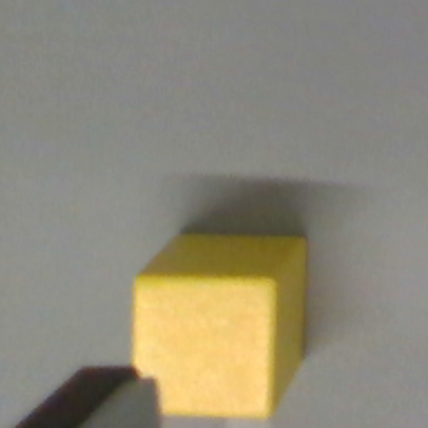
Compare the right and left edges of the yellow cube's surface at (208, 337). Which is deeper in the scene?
The left edge
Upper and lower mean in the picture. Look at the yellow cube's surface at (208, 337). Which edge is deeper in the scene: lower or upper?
The lower edge
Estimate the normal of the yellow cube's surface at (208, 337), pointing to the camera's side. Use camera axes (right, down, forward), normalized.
[-0.22, 0.19, -0.96]
